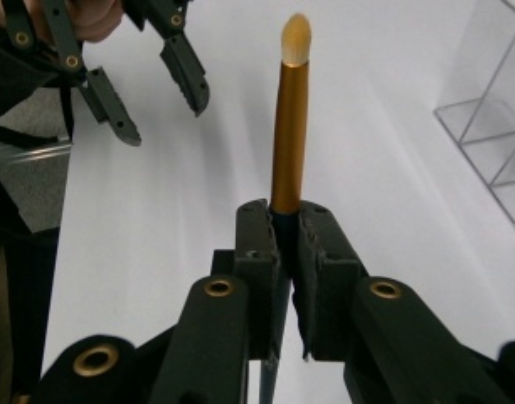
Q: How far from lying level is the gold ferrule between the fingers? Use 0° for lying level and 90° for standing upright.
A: 60 deg
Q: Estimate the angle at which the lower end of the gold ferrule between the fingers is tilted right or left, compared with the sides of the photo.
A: 3 deg left
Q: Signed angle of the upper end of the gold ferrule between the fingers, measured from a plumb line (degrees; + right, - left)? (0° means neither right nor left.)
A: 5
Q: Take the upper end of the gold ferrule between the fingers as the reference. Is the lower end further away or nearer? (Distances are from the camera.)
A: further away
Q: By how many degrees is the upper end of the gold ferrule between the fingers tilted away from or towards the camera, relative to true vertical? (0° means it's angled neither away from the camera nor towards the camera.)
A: 30 deg away from the camera
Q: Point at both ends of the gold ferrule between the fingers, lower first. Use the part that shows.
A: (286, 213) and (295, 62)
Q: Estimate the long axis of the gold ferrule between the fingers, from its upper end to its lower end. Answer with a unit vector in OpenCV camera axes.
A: x=-0.01, y=0.89, z=0.46
